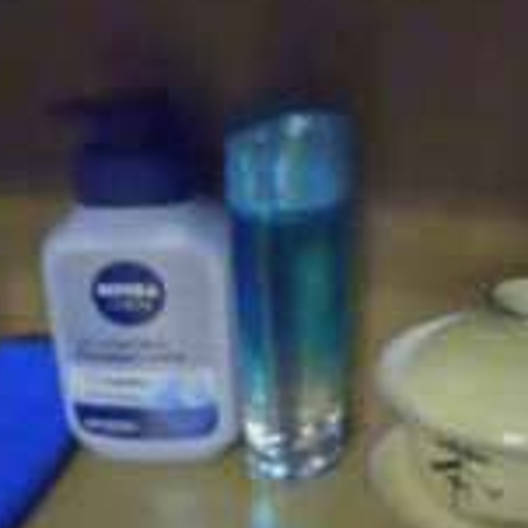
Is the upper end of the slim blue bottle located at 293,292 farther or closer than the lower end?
closer
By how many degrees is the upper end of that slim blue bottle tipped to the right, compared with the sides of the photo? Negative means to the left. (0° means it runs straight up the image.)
0
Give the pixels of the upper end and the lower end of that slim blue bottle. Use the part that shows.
293,106 and 296,480
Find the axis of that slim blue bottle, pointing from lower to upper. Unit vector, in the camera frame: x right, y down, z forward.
x=-0.03, y=-0.88, z=-0.48
